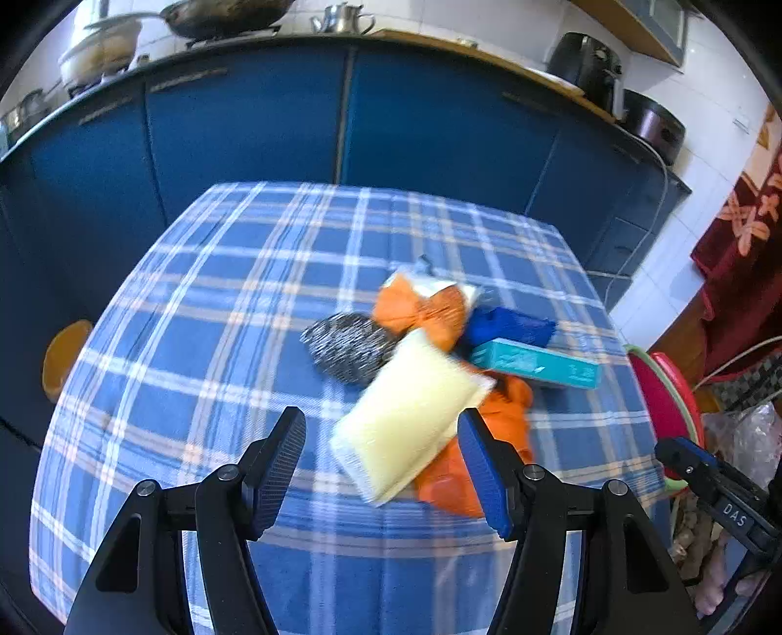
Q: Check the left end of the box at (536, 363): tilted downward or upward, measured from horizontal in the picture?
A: Up.
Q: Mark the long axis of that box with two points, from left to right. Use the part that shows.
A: (472, 348) and (599, 379)
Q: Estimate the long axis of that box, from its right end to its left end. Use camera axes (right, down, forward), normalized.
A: x=-0.97, y=-0.23, z=0.03
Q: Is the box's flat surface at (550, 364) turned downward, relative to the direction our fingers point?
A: No.
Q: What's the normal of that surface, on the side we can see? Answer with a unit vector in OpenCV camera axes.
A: x=0.06, y=-0.25, z=-0.97
